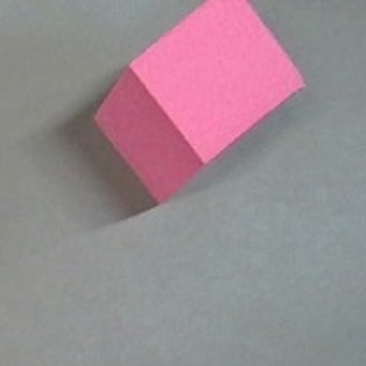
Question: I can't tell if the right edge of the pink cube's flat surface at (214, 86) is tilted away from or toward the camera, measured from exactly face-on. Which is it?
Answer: away

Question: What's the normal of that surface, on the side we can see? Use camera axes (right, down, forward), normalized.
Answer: (0.35, -0.27, -0.90)

